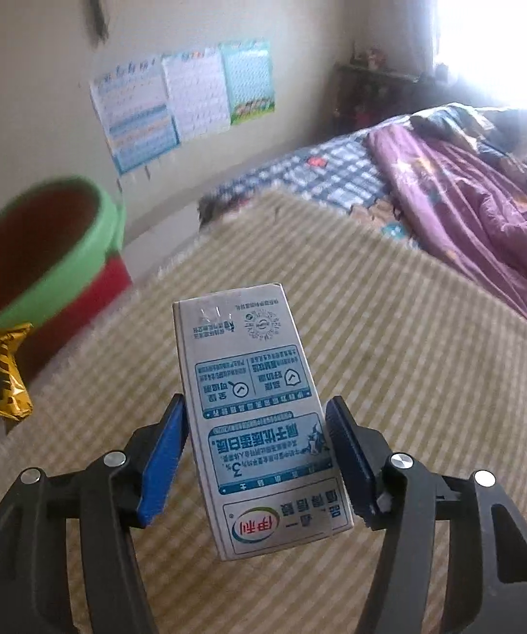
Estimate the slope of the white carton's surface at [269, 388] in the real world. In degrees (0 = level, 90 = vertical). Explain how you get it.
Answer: Normal (right, down, forward): x=0.03, y=-0.49, z=-0.87
Up: x=-0.05, y=-0.58, z=-0.81
Result: 8 degrees.
